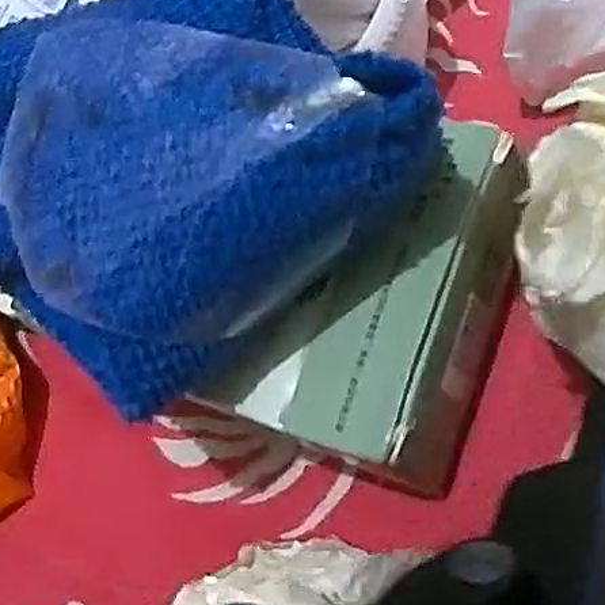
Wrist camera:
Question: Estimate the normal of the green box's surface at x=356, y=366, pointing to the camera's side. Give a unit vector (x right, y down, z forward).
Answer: [-0.42, -0.33, -0.85]

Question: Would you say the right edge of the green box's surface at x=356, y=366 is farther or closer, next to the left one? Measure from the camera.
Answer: Closer.

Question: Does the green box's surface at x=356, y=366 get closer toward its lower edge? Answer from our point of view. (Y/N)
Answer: Y

